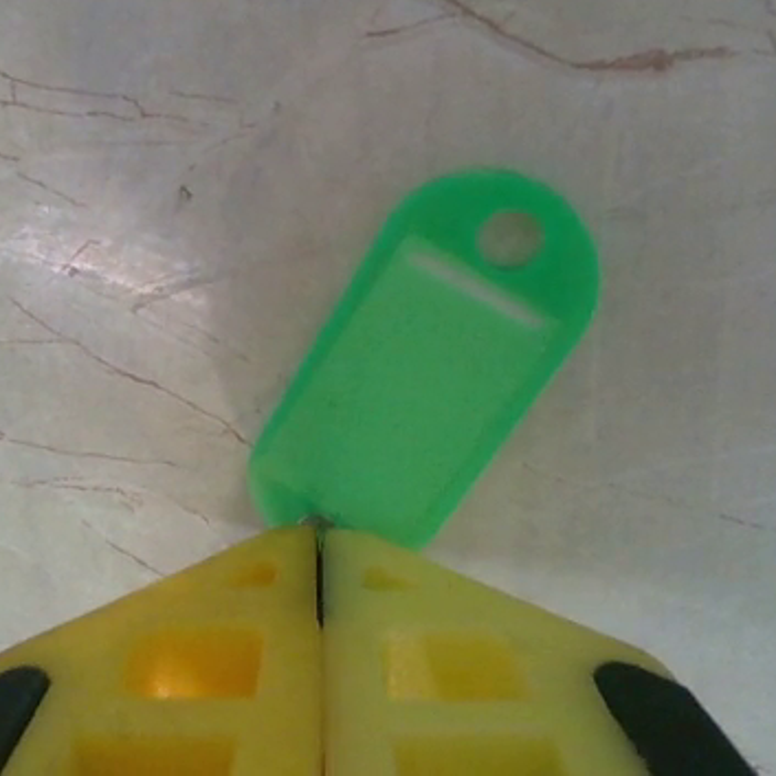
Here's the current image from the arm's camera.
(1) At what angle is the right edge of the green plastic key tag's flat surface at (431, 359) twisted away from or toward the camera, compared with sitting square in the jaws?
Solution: 7 deg toward the camera.
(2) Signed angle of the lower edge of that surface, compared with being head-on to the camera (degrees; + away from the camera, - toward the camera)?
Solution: 27
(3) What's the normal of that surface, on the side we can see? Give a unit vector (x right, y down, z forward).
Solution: x=-0.05, y=0.49, z=-0.87
